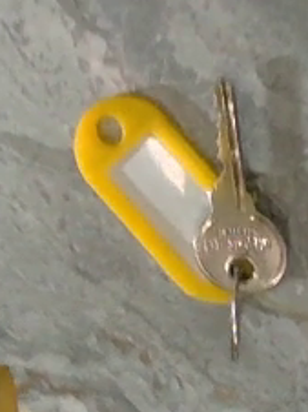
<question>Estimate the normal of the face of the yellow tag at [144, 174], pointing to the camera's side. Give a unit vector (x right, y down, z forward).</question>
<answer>(-0.32, 0.31, -0.90)</answer>
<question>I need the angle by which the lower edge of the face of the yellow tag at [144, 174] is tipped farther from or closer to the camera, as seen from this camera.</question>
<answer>17 deg farther</answer>
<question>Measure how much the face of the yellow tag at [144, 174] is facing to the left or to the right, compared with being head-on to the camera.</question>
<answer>20 deg left</answer>
